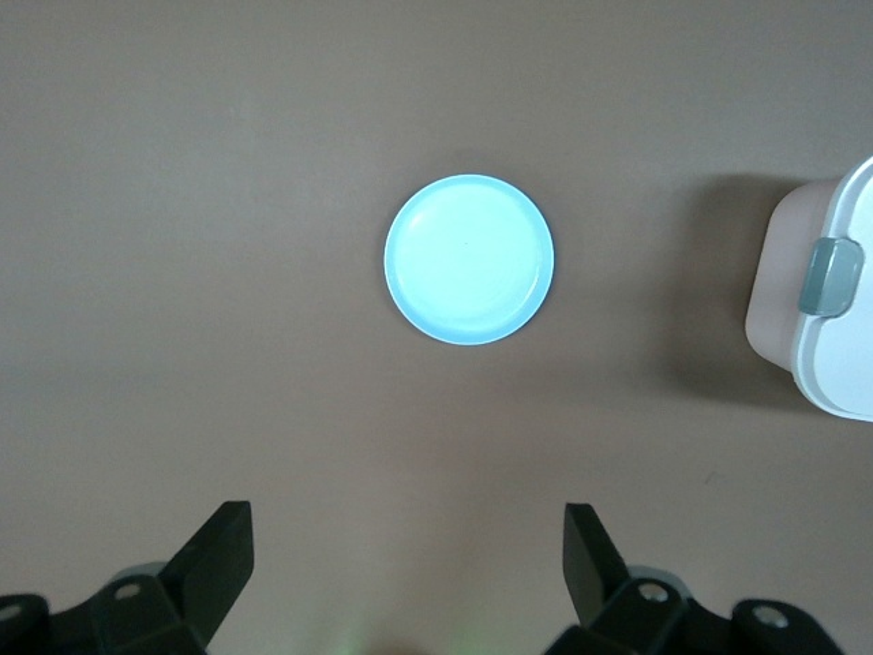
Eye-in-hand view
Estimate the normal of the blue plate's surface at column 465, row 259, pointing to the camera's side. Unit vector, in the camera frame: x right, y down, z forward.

x=-0.04, y=0.19, z=-0.98

